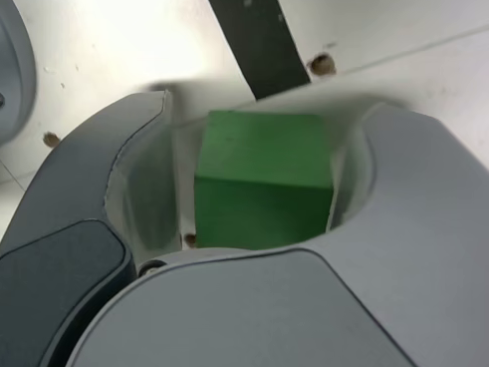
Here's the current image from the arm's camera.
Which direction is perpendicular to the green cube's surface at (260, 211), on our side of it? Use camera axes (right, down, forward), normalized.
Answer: x=-0.13, y=0.55, z=-0.82
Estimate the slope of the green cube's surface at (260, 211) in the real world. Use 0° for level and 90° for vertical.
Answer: 8 deg.
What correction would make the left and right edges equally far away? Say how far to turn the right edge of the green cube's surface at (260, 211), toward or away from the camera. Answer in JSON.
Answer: {"turn": "away", "degrees": 7}
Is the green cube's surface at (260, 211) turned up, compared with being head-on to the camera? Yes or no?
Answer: No.
